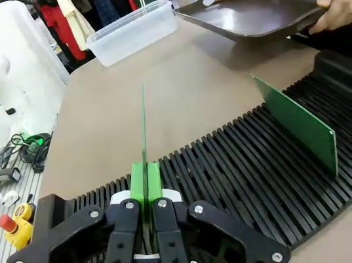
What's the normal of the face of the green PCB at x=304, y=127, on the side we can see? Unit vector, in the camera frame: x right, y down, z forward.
[-0.77, 0.62, 0.14]
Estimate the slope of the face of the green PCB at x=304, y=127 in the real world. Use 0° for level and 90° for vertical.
76 degrees
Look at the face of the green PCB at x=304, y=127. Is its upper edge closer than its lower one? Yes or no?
yes
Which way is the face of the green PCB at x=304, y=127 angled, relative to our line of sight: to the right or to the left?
to the left
